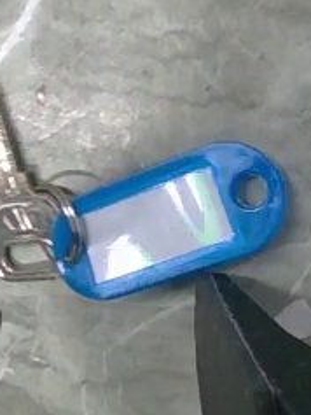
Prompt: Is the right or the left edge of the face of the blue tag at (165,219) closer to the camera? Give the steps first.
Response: Normal (right, down, forward): [-0.34, 0.22, -0.91]
Result: The right edge.

